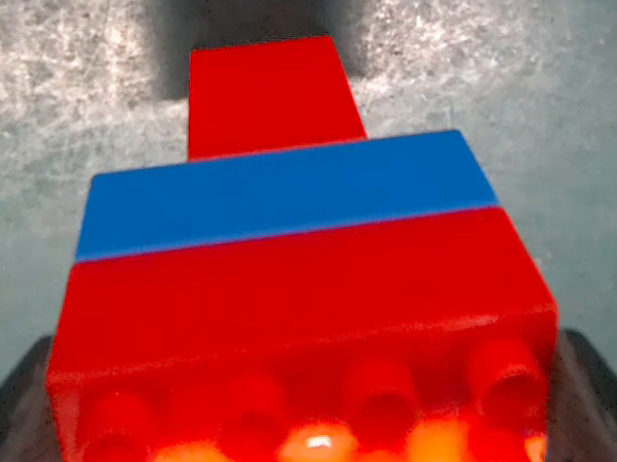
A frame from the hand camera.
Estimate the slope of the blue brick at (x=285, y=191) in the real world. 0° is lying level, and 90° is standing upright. 2 degrees
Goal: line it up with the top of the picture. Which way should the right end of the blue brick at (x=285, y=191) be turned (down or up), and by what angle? turn it 8 degrees down
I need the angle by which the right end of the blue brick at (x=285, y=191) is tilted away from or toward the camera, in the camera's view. 4 degrees away
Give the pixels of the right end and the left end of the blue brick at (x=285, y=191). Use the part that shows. (x=490, y=162) and (x=74, y=221)
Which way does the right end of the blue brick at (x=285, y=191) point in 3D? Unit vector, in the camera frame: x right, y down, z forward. (0.99, -0.13, 0.09)
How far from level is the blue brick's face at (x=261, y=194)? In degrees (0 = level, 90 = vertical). 82 degrees
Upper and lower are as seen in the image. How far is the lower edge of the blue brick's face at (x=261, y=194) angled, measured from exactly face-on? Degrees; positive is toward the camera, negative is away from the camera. 44
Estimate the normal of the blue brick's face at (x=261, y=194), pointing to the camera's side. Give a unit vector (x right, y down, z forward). (-0.02, -0.66, -0.75)
